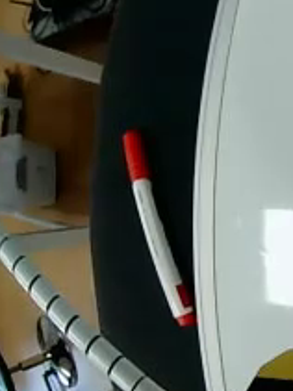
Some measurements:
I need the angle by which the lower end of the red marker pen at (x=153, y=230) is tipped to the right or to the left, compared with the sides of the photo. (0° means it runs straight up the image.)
17 degrees right
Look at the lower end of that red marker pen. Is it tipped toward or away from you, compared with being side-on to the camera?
toward
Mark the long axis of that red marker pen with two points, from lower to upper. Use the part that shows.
(x=189, y=326) and (x=129, y=131)
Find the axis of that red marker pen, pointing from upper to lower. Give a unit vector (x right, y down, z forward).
x=0.27, y=0.94, z=-0.22
